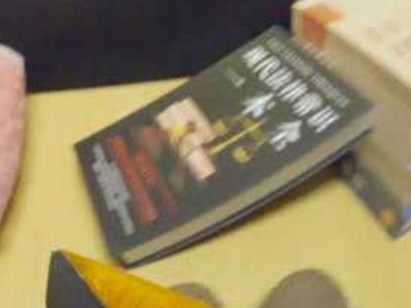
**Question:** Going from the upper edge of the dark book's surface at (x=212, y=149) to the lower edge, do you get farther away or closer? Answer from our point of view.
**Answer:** Closer

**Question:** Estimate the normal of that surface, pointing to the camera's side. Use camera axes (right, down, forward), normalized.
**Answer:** (-0.28, -0.55, -0.79)

